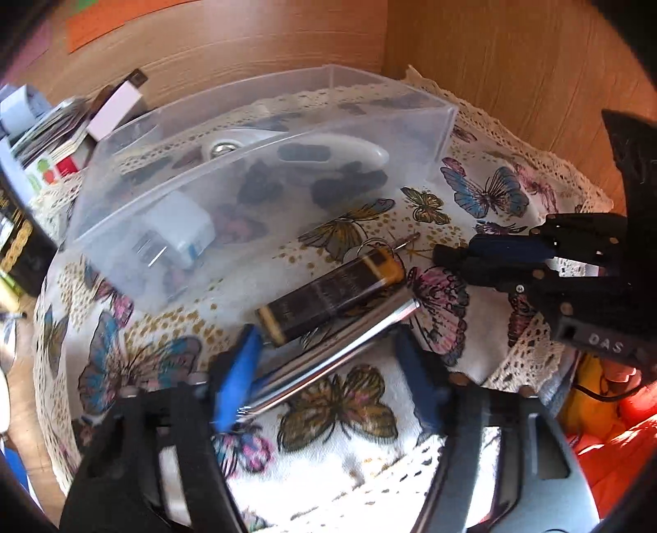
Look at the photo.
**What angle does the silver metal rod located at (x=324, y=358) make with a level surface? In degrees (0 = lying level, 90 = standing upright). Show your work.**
Ends: right (x=411, y=292); left (x=233, y=414)
Axis, left to right (right, down, forward): (0.81, -0.51, 0.28)
Up: (0.04, -0.57, -0.82)
Result: 6°

